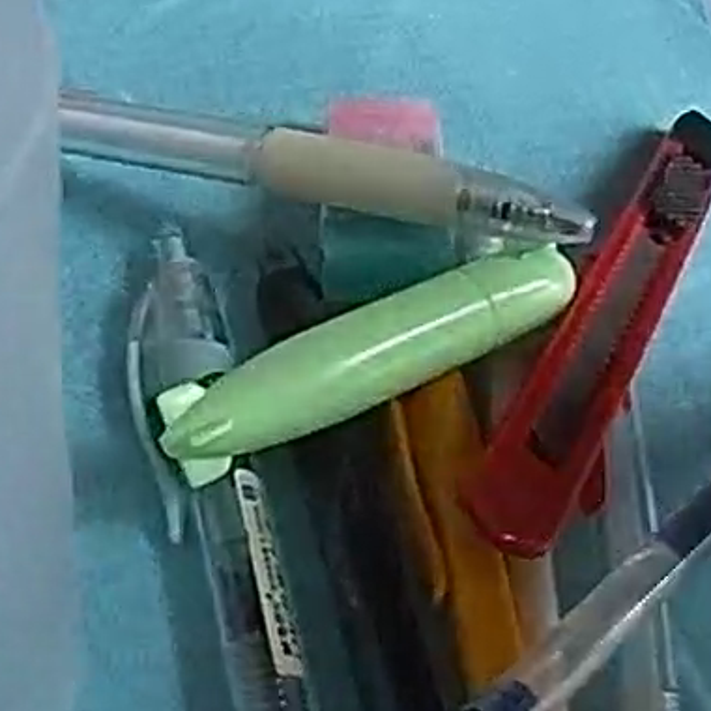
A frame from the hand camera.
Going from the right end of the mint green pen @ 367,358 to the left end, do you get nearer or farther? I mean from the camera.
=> Nearer
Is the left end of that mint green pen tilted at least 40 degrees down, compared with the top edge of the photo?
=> No
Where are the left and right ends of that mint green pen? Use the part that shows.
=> 162,451 and 574,268
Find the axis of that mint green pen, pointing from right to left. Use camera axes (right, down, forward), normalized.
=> x=-0.82, y=0.37, z=-0.44
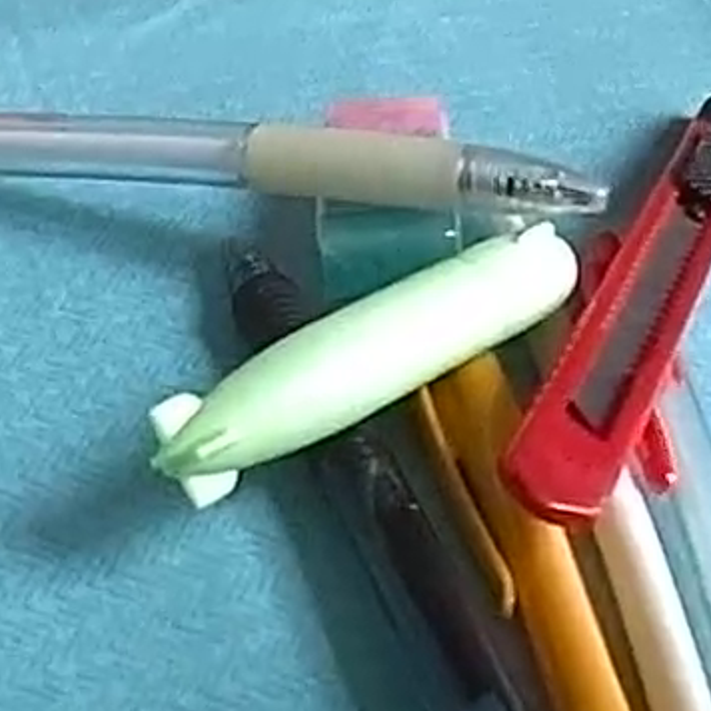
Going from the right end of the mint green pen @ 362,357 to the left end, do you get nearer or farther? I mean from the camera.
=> Nearer
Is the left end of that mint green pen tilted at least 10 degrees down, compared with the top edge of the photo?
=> Yes
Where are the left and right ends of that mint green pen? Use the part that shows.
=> 156,472 and 572,250
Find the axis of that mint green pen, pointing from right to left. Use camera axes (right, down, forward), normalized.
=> x=-0.75, y=0.41, z=-0.52
